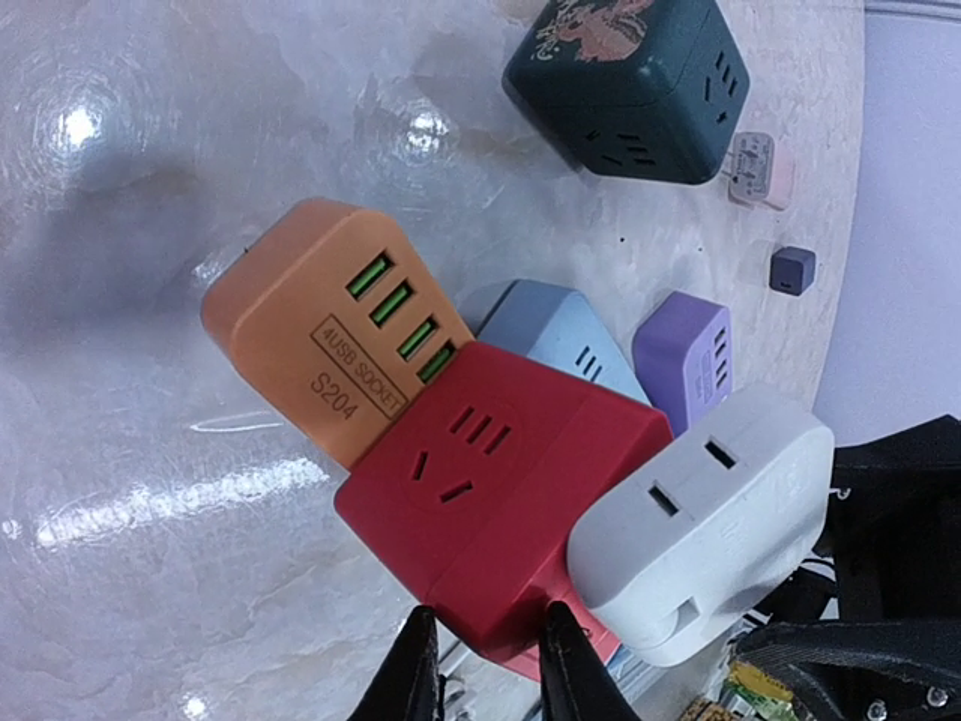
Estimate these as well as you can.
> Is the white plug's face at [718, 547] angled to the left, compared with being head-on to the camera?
nope
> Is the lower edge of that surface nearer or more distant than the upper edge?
more distant
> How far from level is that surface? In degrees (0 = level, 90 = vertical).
23 degrees
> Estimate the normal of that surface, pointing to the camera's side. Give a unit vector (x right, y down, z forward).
(0.29, 0.40, -0.87)
